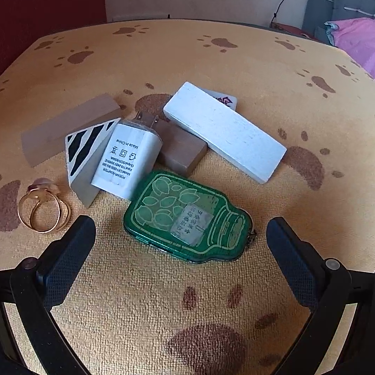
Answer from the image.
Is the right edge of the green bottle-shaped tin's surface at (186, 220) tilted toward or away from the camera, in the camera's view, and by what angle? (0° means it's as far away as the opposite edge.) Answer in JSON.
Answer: {"direction": "away", "degrees": 2}
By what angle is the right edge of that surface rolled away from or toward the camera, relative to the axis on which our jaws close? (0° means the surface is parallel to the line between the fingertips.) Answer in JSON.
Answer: {"direction": "none", "degrees": 0}
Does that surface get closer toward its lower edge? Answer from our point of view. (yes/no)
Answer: Yes.
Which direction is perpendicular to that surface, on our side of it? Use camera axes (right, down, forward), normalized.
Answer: x=0.04, y=-0.48, z=-0.88
